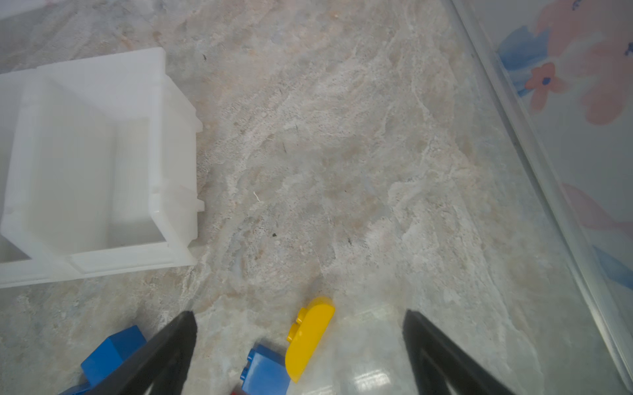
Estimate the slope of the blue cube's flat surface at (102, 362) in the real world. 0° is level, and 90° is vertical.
3°
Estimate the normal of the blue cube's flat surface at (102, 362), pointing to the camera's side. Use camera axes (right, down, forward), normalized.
x=0.02, y=-0.17, z=-0.99
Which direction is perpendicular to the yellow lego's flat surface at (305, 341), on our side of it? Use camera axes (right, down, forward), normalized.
x=0.03, y=-0.14, z=-0.99
